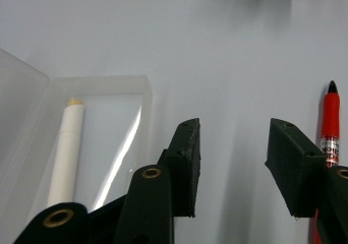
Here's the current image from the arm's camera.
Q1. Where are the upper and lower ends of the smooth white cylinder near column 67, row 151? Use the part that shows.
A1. column 75, row 99 and column 59, row 206

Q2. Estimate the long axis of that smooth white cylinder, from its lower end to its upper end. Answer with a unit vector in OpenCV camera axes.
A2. [-0.08, -0.86, 0.50]

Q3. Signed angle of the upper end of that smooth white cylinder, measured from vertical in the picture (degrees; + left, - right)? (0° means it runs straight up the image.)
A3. -9

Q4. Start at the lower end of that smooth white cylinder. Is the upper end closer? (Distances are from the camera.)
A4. no

